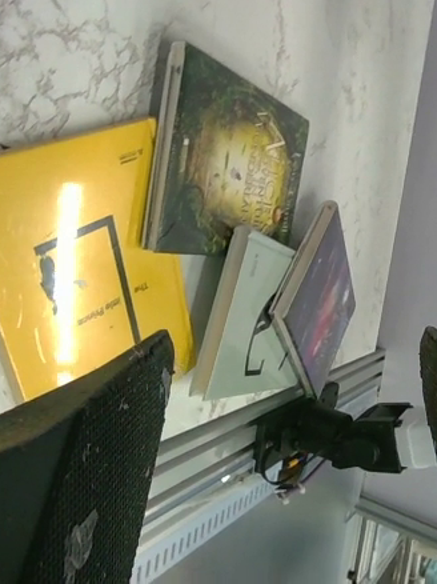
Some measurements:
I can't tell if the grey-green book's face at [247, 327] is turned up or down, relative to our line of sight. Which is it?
Down
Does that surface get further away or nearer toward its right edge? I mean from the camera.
Further away
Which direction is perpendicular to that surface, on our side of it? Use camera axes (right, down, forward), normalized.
x=0.83, y=0.25, z=-0.51
